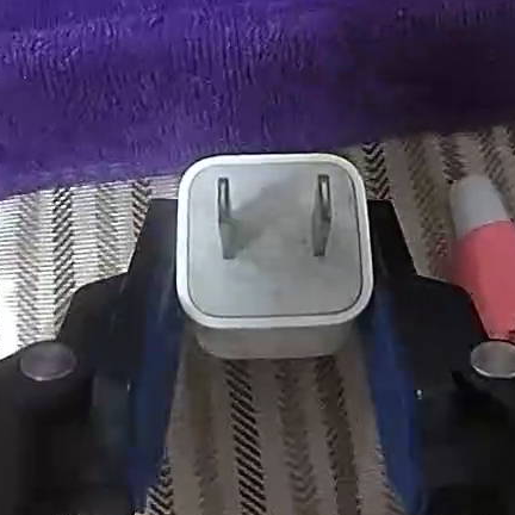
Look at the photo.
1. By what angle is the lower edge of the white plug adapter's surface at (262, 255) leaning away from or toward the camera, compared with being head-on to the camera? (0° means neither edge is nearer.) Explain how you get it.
Normal (right, down, forward): (0.01, -0.32, -0.95)
Result: 19 deg toward the camera
